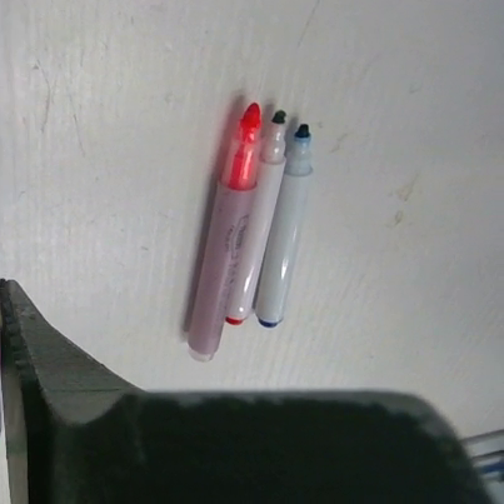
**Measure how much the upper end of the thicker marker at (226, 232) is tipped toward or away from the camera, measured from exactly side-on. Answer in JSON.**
{"direction": "toward", "degrees": 39}

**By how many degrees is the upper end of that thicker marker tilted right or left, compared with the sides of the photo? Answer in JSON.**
{"direction": "right", "degrees": 12}

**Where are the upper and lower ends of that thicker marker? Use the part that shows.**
(253, 102) and (199, 360)

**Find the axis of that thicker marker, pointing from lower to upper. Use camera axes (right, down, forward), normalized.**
x=0.19, y=-0.77, z=-0.62

